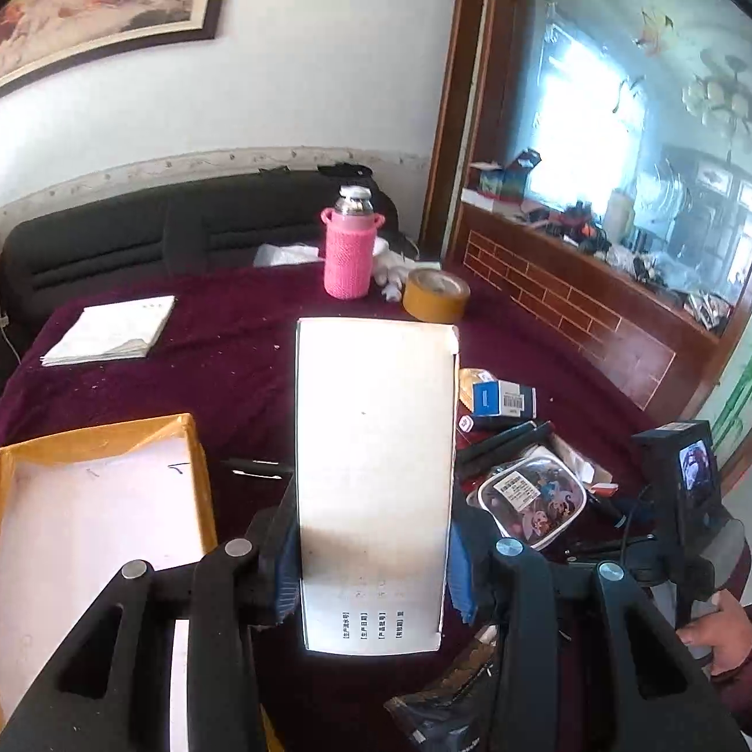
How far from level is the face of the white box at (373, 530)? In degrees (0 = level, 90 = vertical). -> 49 deg.
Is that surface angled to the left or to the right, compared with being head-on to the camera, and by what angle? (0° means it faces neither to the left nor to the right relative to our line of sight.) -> Right by 1 deg.
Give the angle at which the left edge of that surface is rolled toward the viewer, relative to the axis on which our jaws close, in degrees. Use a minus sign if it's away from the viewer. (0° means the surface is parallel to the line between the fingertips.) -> 0
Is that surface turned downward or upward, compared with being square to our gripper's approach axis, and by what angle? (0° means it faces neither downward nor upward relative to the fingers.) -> Up by 18 deg.
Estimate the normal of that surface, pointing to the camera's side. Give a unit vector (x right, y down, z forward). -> x=0.03, y=-0.09, z=-1.00
